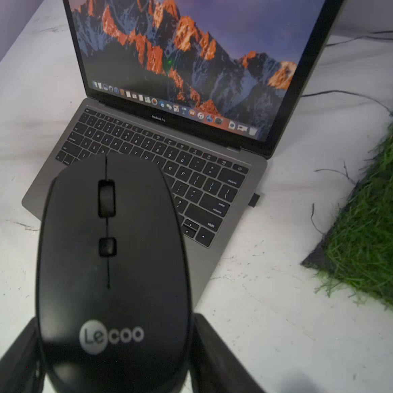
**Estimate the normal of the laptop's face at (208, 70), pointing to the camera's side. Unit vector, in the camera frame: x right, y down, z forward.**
(-0.45, 0.67, -0.59)

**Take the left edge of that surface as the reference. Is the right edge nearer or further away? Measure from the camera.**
Nearer.

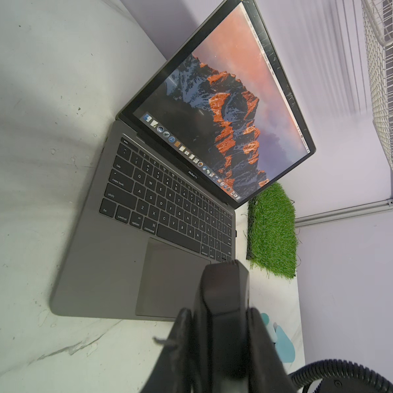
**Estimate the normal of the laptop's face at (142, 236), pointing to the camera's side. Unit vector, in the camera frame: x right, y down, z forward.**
(0.77, -0.22, -0.60)

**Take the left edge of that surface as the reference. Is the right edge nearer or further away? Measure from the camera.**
Further away.

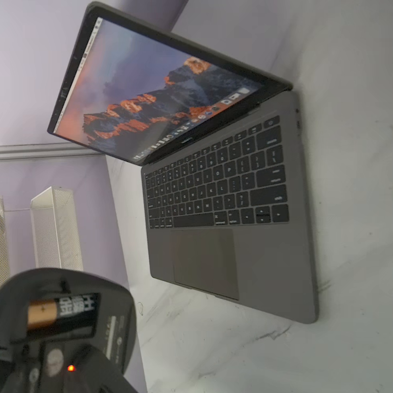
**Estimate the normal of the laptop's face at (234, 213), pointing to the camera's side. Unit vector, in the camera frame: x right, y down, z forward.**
(-0.81, 0.07, -0.59)

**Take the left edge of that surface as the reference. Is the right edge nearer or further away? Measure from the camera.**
Nearer.

